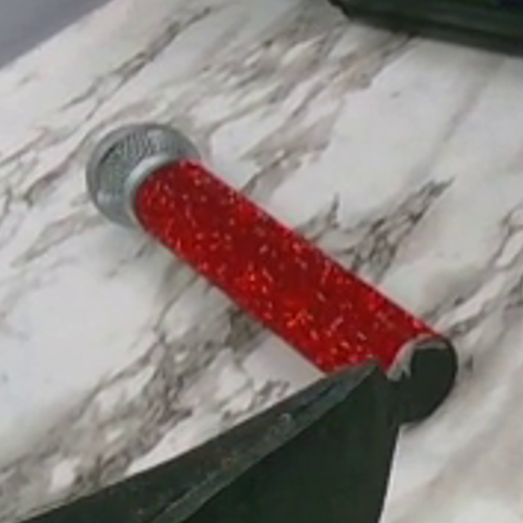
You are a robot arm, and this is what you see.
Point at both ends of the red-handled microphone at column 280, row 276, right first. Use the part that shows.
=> column 451, row 391 and column 93, row 148
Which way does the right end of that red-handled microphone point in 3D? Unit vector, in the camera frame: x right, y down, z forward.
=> x=0.54, y=0.39, z=-0.75
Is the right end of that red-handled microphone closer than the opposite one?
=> yes
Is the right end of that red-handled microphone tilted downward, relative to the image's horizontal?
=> yes
